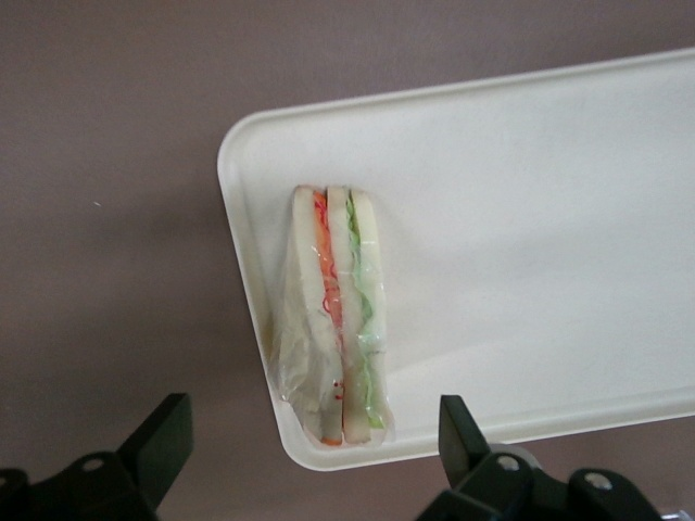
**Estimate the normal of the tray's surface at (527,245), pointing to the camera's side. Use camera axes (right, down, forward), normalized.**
[0.04, 0.28, -0.96]

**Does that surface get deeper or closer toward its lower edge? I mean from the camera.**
deeper

